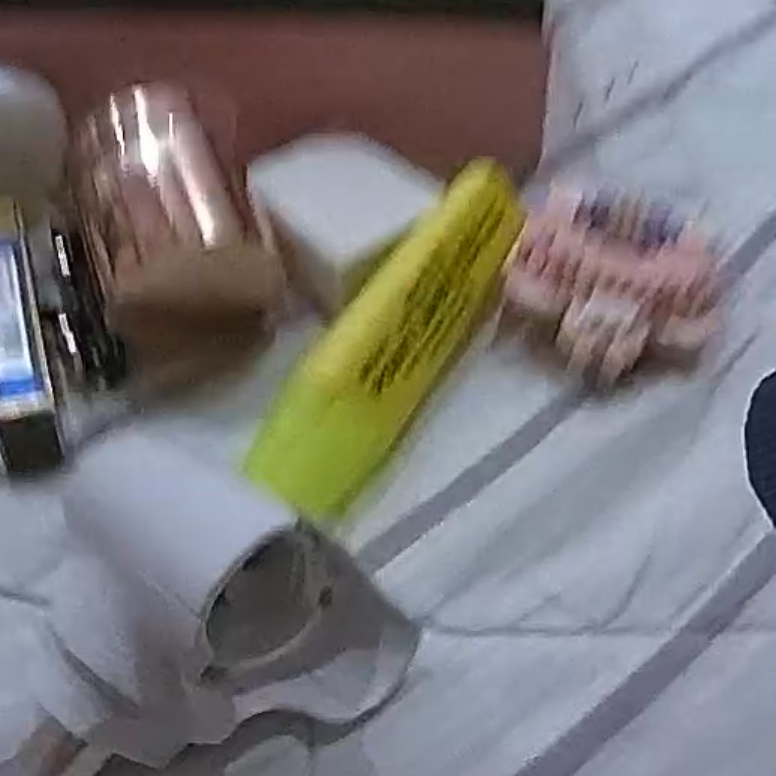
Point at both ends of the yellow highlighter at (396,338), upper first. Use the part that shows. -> (511,175) and (277,497)
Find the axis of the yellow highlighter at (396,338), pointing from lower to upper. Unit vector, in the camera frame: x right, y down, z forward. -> [0.51, -0.73, 0.47]
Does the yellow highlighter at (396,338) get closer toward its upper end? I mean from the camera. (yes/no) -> No.
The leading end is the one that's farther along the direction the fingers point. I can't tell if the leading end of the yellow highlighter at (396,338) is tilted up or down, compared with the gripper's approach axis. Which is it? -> Up.
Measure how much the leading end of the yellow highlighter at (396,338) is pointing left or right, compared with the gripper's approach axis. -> Right by 35 degrees.
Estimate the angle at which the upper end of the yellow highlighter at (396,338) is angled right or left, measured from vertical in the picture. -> Right by 36 degrees.
